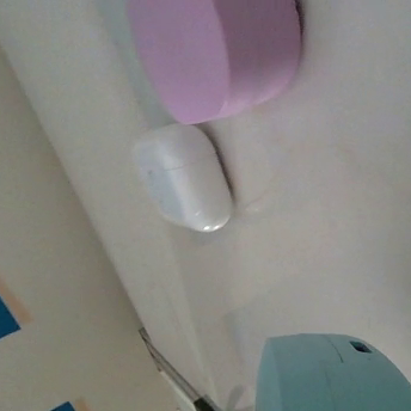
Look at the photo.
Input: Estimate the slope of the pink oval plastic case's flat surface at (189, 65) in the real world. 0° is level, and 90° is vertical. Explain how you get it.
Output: Normal (right, down, forward): [-0.83, 0.43, -0.34]
Up: [-0.87, 0.38, -0.32]
Result: 4°
